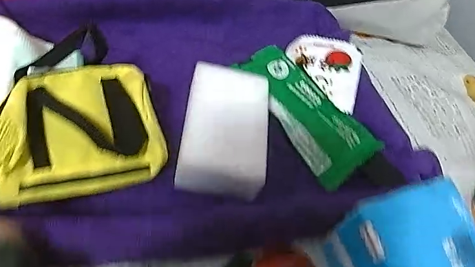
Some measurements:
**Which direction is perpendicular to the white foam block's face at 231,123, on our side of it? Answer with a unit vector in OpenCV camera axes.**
[0.27, -0.54, -0.80]

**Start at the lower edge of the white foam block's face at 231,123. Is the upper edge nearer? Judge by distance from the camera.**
no

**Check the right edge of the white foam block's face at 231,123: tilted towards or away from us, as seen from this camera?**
away from us

